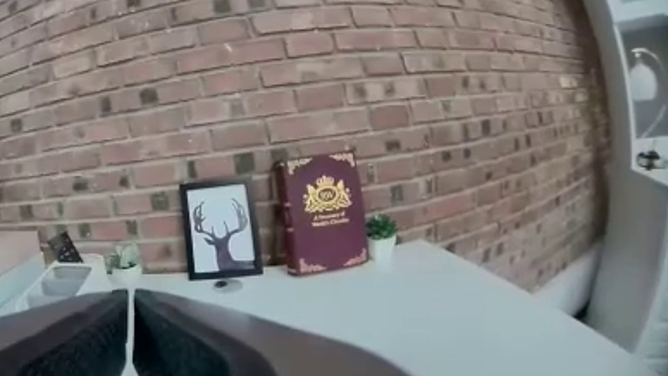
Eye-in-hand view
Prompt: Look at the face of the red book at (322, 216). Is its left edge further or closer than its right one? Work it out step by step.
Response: Normal (right, down, forward): [0.45, -0.10, -0.89]
Result: closer

